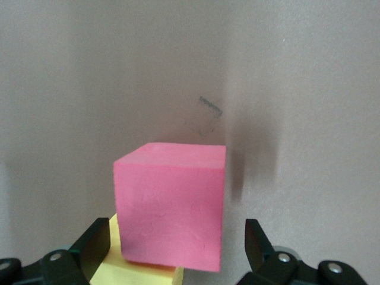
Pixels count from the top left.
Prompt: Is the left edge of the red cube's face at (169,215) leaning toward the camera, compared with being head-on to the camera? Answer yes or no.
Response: No.

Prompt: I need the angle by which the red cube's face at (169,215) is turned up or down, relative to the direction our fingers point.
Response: 6 degrees down.

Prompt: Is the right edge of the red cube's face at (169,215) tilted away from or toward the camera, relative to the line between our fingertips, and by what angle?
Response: 7 degrees toward.

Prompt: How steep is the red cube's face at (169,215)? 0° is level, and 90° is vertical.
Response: 1 degree.

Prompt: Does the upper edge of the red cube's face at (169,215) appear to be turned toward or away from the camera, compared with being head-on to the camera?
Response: Toward.

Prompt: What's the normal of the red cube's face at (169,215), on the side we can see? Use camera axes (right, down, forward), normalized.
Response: (-0.14, 0.18, -0.97)

